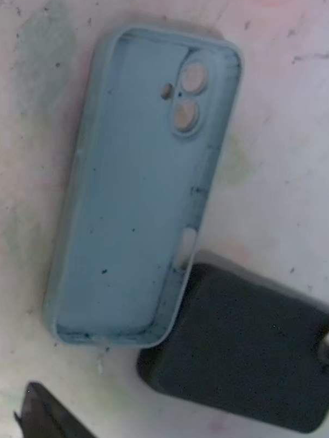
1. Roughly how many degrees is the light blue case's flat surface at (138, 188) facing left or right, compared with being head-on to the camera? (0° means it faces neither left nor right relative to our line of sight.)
46 deg right
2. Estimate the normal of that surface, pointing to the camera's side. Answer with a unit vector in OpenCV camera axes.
[0.74, 0.22, -0.64]
